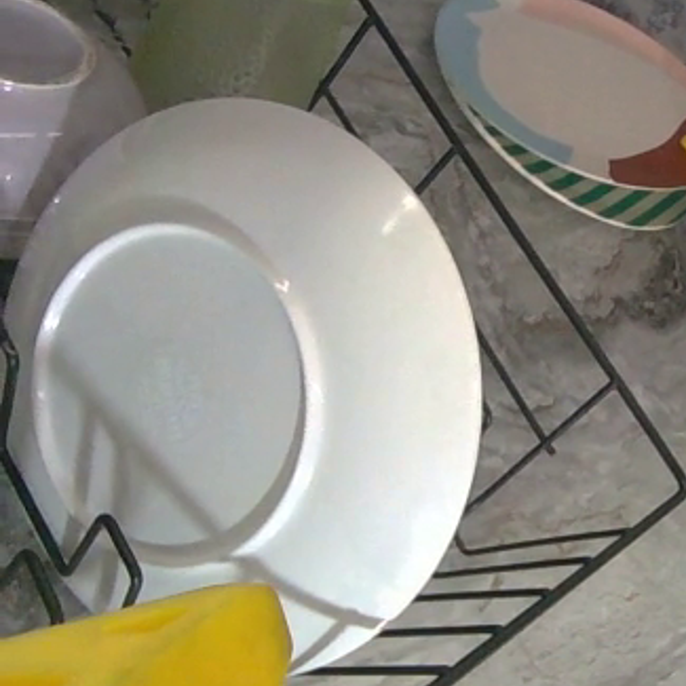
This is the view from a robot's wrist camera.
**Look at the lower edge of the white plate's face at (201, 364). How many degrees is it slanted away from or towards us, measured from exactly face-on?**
3° away

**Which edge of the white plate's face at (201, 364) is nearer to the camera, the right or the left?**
right

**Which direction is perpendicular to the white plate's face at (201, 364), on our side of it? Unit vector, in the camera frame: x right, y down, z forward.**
(-0.62, 0.01, -0.78)

